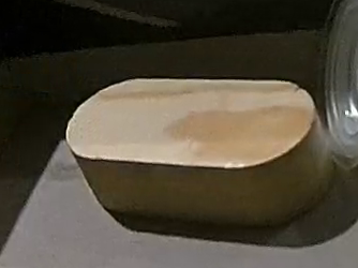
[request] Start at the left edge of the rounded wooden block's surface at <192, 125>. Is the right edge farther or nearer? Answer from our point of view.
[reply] nearer
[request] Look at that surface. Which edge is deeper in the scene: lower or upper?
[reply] the upper edge
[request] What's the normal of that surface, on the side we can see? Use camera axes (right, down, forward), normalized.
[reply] [-0.34, -0.69, -0.63]
